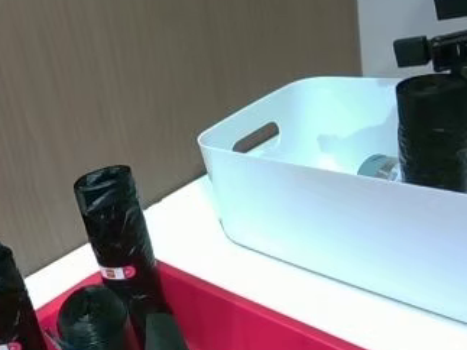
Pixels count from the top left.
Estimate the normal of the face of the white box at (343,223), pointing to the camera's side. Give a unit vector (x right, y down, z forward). x=-0.63, y=0.50, z=-0.60
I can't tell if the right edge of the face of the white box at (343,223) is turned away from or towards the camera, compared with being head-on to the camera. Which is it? towards
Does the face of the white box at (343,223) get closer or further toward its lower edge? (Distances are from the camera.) further
